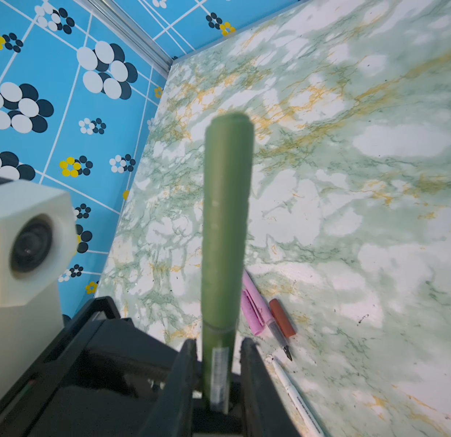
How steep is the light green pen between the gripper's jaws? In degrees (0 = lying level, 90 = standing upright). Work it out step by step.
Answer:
Ends: upper x=231, y=112; lower x=214, y=412
Axis, lower to upper (right, down, forward): (0.06, -0.93, -0.37)
Up: (-0.62, -0.27, -0.74)
Result: 29°
